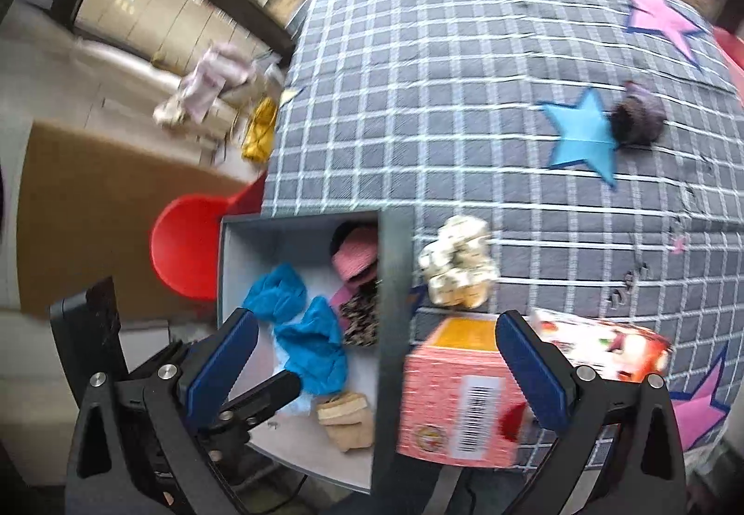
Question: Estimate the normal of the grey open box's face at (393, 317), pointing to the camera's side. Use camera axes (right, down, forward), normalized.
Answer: x=0.93, y=0.00, z=-0.38

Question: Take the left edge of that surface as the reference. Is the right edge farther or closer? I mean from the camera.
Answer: farther

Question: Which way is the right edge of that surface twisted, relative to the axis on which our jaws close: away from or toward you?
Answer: away from me

